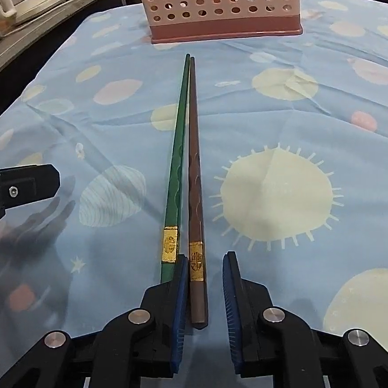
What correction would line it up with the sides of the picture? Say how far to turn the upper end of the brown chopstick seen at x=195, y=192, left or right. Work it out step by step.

Ends: upper x=192, y=56; lower x=199, y=328
Result: Turn it 2 degrees right

